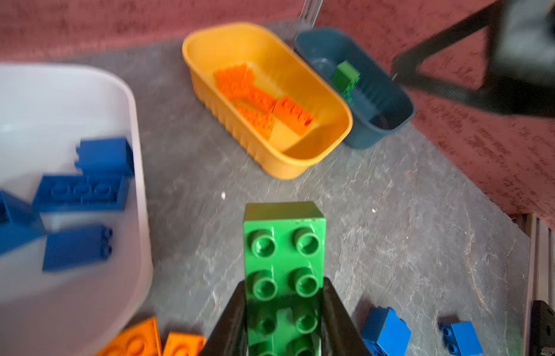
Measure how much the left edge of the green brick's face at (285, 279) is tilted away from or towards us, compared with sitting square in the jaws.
4 degrees towards us

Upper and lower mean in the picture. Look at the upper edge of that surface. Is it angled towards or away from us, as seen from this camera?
Towards us

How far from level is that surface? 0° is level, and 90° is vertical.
40 degrees

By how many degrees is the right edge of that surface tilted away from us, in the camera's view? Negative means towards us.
7

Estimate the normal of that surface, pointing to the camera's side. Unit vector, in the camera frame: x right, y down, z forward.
(0.06, 0.17, -0.98)

